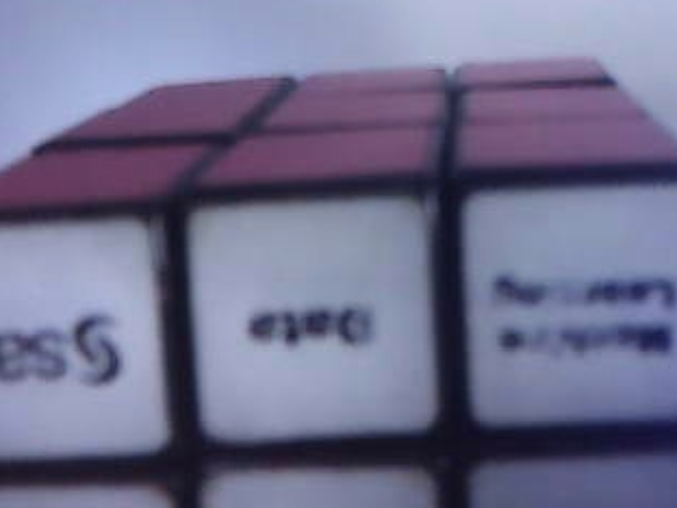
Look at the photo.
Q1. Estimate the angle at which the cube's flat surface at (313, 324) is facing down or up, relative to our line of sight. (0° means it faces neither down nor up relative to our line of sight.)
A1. 25° down

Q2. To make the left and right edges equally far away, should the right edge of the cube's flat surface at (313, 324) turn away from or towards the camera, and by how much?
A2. Turn it 9° away from the camera

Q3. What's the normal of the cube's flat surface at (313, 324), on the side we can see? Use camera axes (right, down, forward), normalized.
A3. [-0.12, 0.37, -0.92]

